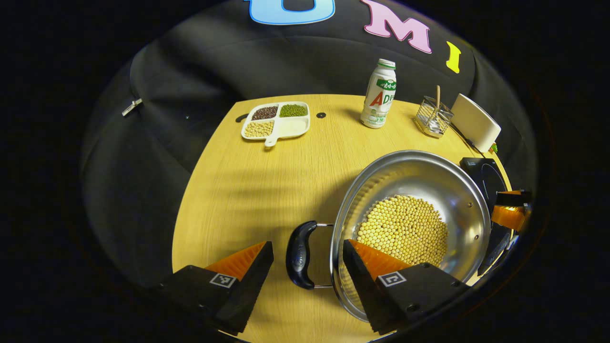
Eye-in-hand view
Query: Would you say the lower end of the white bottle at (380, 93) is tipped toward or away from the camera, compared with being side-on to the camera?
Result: away
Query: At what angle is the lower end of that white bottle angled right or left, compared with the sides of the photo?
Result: 15 degrees left
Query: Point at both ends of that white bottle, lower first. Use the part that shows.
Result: (370, 127) and (387, 60)
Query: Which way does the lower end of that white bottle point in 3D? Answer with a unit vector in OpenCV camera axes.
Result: (-0.01, 0.63, 0.77)
